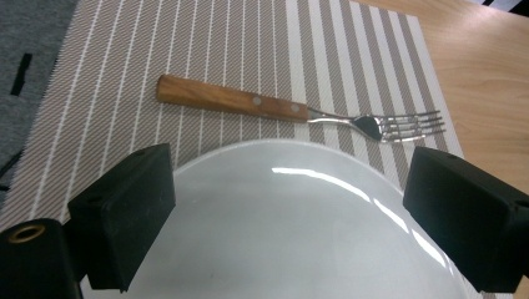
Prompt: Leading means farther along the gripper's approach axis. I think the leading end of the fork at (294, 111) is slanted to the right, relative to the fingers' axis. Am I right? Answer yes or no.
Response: Yes

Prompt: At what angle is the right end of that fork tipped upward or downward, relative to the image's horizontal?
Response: 10° down

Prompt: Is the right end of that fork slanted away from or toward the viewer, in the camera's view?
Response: Away

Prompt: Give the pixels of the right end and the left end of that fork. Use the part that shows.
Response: (443, 138) and (156, 88)

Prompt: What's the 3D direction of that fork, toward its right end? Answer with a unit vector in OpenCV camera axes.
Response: [0.94, 0.11, 0.32]

